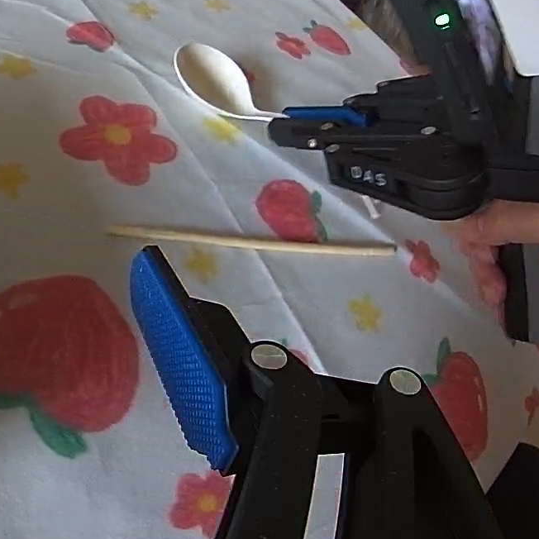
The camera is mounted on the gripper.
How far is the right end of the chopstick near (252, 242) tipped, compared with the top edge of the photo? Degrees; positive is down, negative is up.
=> 5
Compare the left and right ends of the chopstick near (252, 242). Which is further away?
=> right
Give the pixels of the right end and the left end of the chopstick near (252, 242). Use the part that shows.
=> (397, 251) and (106, 227)
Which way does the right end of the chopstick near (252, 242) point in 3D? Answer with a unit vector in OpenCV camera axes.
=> x=0.86, y=0.07, z=0.50
